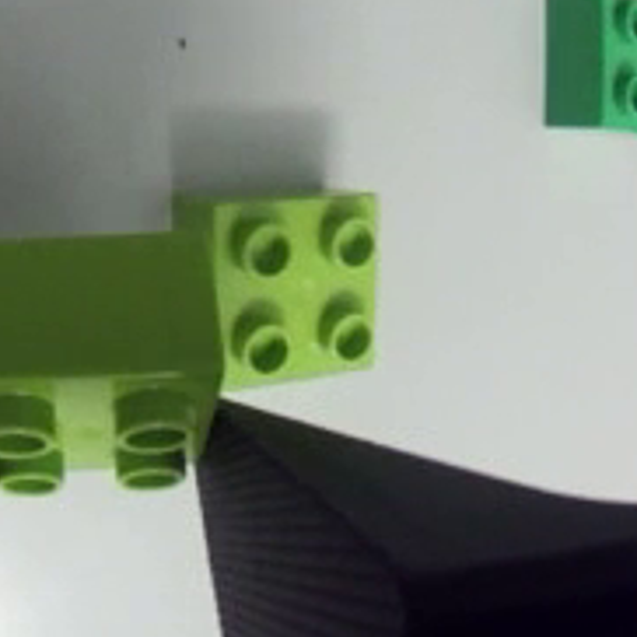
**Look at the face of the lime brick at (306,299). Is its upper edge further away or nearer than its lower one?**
nearer

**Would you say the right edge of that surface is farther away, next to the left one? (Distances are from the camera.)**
yes

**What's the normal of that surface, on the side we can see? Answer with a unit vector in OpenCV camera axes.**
[0.46, 0.22, -0.86]

